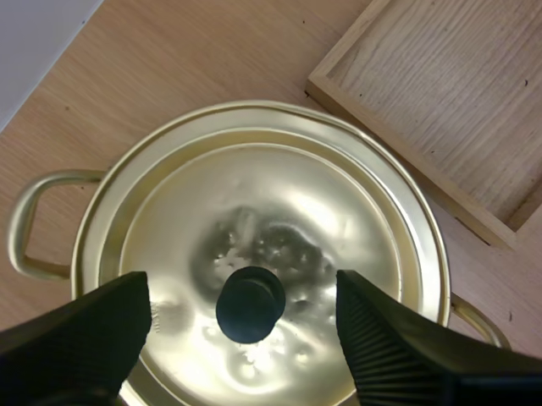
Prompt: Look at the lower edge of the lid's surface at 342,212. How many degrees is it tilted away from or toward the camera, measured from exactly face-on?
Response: Away by 2°

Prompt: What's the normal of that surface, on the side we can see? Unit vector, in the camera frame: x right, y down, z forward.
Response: (-0.07, 0.00, -1.00)

